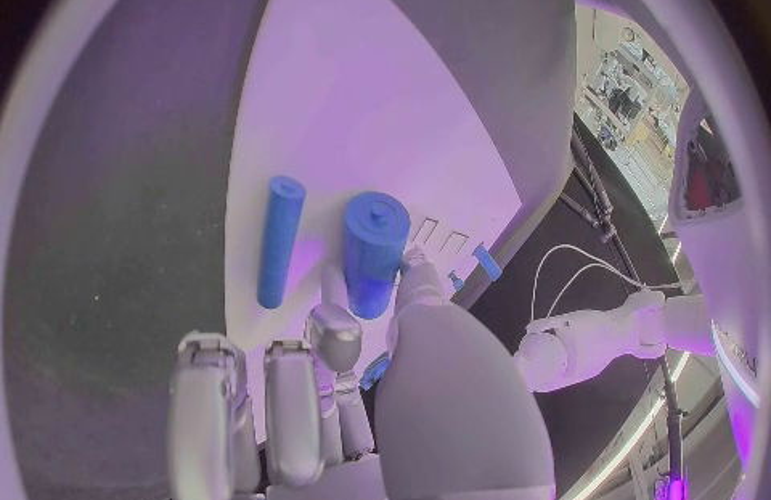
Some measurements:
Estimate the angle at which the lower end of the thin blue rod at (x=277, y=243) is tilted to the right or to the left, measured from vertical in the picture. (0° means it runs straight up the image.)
9 deg left

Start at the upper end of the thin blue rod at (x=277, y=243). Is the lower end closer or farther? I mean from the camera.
Farther

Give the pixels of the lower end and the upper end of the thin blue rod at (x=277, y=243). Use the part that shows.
(x=269, y=308) and (x=290, y=178)

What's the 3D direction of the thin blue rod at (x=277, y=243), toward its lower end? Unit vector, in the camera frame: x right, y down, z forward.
(-0.46, 0.76, 0.45)

